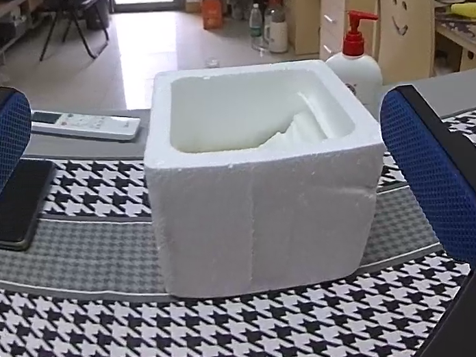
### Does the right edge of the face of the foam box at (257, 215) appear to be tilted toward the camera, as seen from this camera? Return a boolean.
false

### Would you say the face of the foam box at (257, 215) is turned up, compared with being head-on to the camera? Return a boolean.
false

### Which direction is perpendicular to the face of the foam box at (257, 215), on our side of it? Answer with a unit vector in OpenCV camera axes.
(0.14, 0.61, -0.78)

